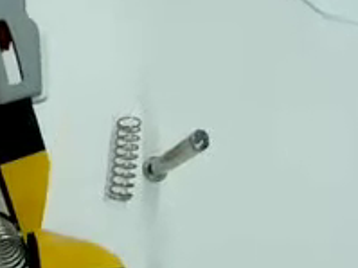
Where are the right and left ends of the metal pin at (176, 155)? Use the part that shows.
(207, 135) and (145, 175)
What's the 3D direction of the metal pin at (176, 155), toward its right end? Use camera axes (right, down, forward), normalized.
(0.48, -0.35, -0.81)
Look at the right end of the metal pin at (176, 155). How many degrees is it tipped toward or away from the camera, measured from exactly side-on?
57° toward
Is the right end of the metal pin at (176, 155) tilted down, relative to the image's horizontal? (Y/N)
N
